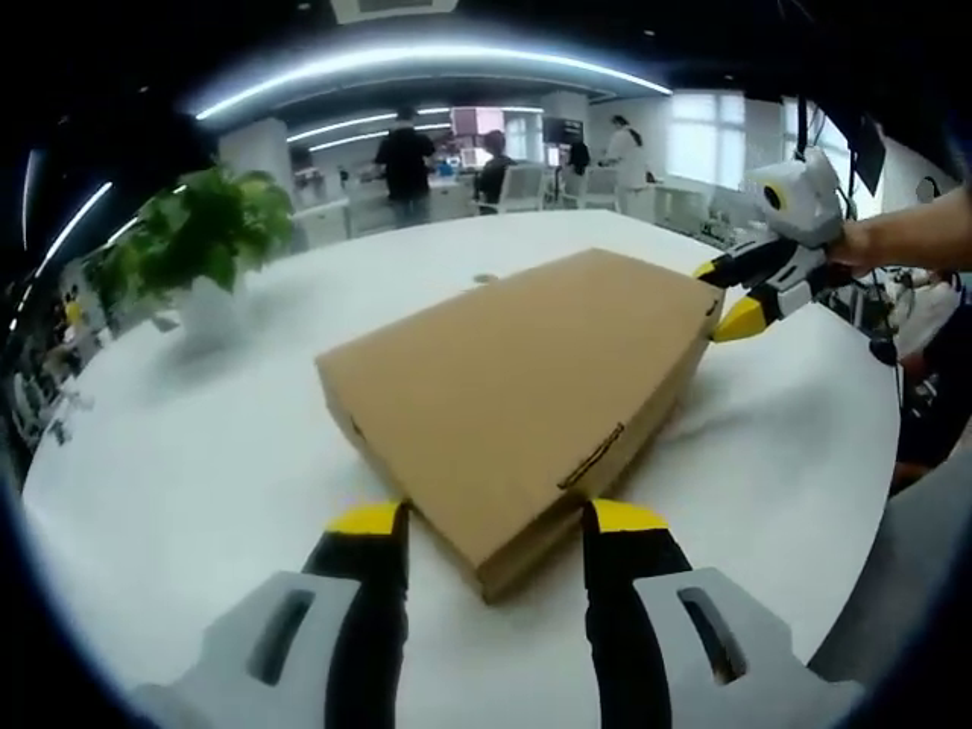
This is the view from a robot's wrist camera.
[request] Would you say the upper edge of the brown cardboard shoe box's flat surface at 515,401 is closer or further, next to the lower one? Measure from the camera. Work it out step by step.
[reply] Normal (right, down, forward): [-0.05, -0.79, -0.61]
Result: further
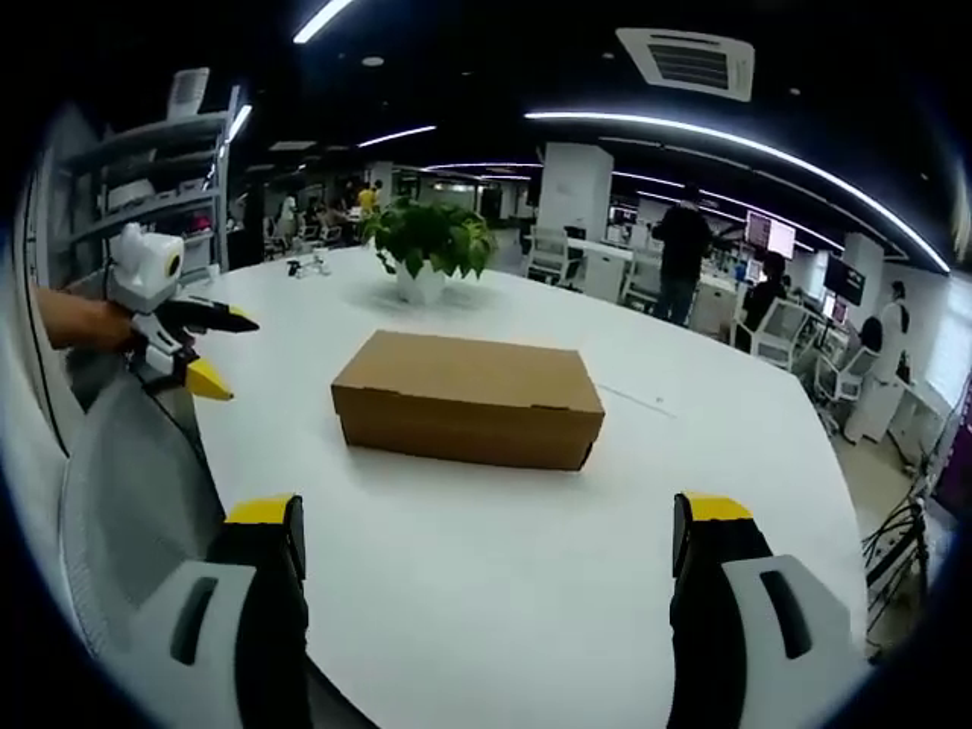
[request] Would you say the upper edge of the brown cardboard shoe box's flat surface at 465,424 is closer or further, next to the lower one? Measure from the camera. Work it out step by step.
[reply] Normal (right, down, forward): [-0.06, 0.49, -0.87]
Result: closer
